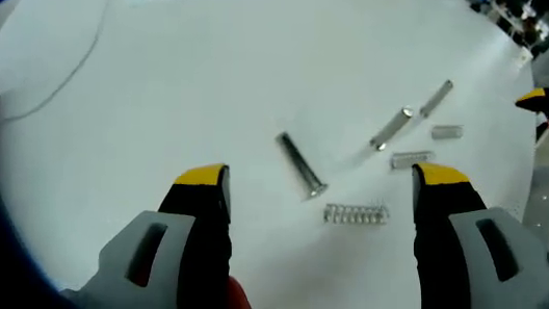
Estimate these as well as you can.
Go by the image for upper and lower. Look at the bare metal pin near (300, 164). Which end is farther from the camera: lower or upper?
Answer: the upper end
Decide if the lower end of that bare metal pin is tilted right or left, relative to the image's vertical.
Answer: right
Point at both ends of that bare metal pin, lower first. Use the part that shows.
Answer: (320, 194) and (281, 134)
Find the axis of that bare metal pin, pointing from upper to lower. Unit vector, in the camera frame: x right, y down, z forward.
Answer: [0.45, 0.81, -0.37]
